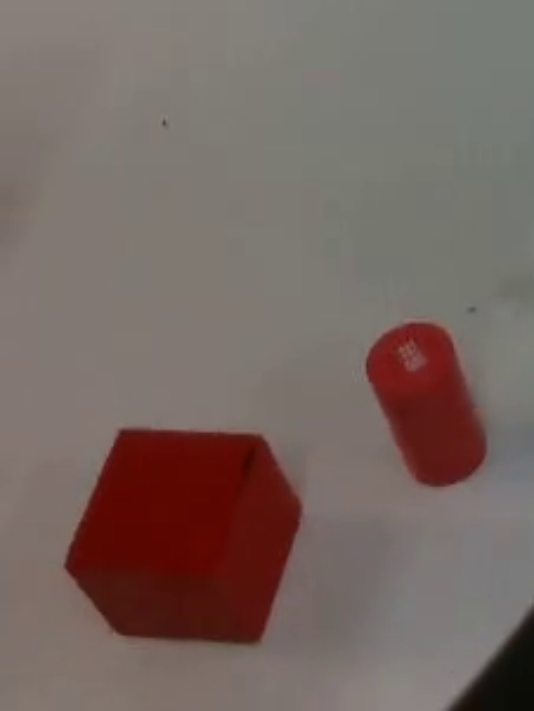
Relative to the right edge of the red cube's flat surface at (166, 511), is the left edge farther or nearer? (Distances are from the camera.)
farther
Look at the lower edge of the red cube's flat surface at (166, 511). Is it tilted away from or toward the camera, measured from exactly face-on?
toward the camera
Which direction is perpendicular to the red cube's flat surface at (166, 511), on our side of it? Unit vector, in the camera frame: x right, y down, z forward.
[-0.24, -0.58, -0.78]
